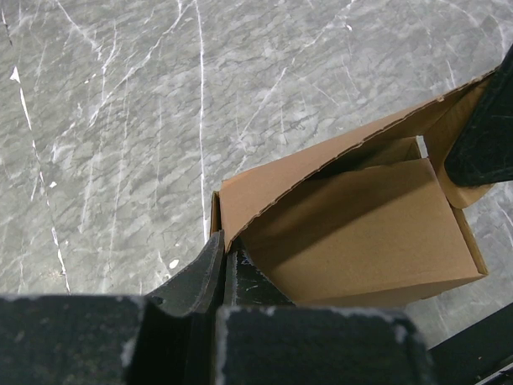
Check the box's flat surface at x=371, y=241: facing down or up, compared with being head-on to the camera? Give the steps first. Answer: Normal (right, down, forward): [-0.06, -0.35, -0.94]
Result: Up
